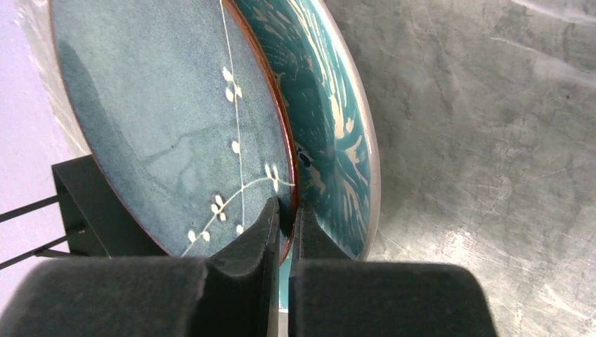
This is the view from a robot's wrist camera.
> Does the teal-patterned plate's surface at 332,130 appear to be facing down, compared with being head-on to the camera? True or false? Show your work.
Normal (right, down, forward): [-0.68, 0.30, -0.66]
Result: true
